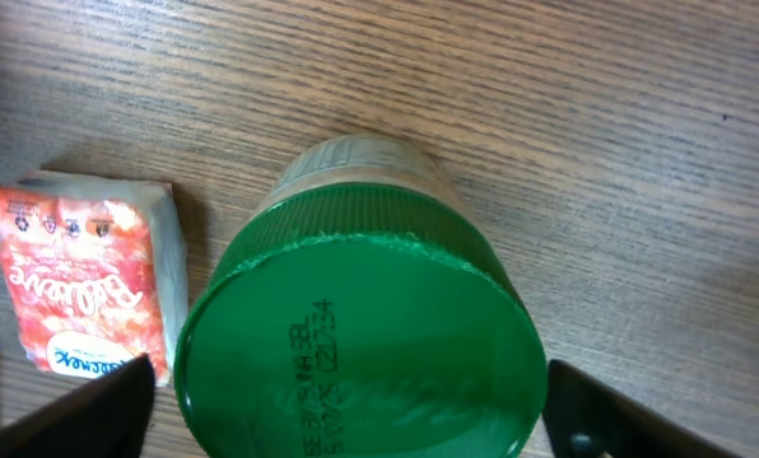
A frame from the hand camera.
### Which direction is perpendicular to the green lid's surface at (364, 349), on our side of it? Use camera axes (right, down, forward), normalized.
[0.03, 0.37, -0.93]

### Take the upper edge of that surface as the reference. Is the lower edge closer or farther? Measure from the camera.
Farther

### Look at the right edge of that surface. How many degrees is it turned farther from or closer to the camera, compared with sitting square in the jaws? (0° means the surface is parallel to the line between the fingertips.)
2 degrees closer

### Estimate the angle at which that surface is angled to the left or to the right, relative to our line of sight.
0 degrees

